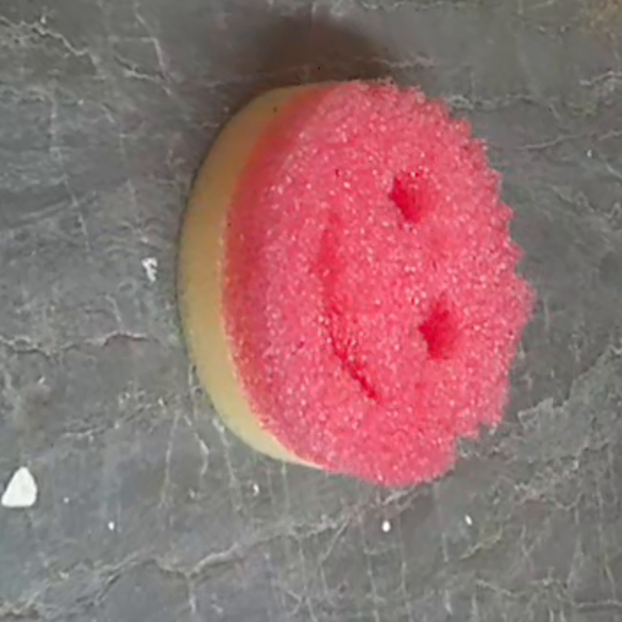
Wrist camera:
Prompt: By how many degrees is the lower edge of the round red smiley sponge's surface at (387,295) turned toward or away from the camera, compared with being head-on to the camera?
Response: 1 deg away.

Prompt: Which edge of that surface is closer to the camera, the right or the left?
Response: Left.

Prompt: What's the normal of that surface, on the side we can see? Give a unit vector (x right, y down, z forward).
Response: [0.67, 0.03, -0.74]

